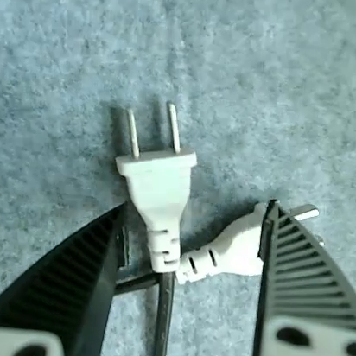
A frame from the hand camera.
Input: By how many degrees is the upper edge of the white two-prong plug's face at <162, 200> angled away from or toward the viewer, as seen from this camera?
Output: 24° toward
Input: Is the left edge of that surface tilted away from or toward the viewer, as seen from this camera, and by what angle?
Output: 11° toward
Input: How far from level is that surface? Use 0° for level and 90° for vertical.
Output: 3°
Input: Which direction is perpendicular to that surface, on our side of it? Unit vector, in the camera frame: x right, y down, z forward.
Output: (0.22, 0.35, -0.91)
